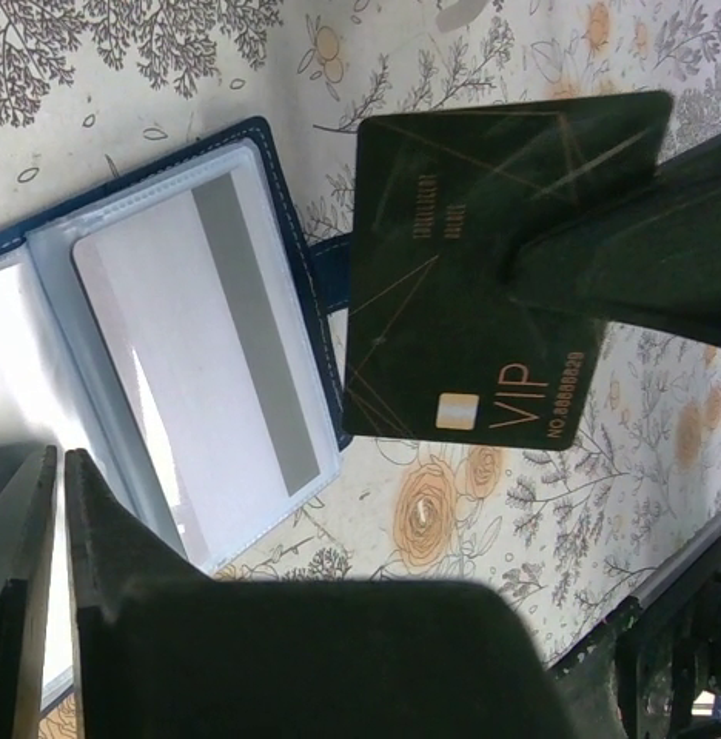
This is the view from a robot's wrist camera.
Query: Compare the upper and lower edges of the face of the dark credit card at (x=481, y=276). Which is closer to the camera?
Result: the upper edge
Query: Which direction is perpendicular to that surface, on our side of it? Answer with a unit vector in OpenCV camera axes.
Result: [0.01, 0.49, -0.87]
